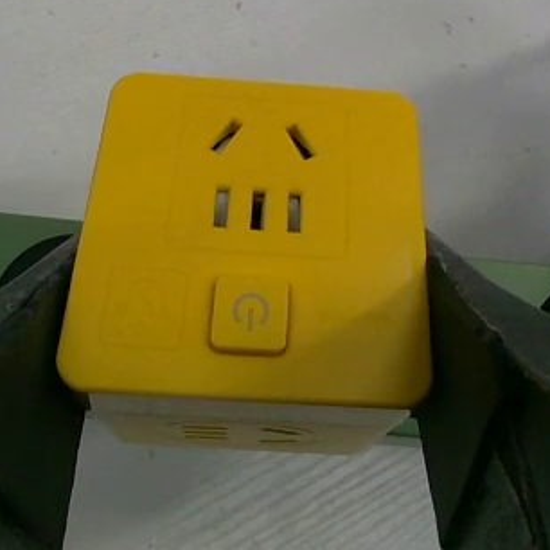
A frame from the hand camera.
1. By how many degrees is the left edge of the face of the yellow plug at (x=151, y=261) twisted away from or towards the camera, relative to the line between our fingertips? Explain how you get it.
Normal (right, down, forward): x=0.11, y=-0.25, z=-0.96
Line between the fingertips: x=1.00, y=0.00, z=-0.01
Result: towards by 7 degrees
